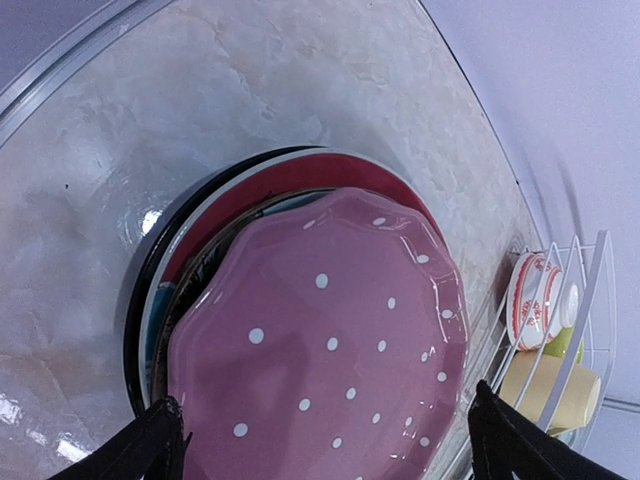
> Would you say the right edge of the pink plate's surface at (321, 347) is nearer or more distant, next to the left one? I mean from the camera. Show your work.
Normal (right, down, forward): [0.58, 0.01, -0.82]
Result: More distant.
